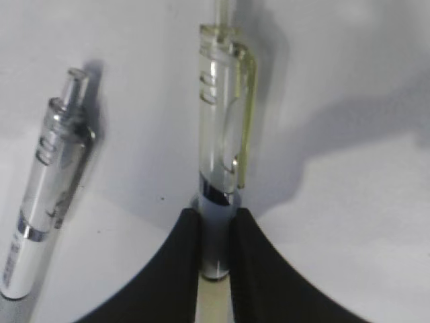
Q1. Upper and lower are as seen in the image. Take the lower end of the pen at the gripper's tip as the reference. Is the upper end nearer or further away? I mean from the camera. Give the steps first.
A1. Ends: upper (231, 0); lower (213, 280)
Axis, lower to upper (right, down, forward): [0.06, -0.93, -0.35]
Result: nearer

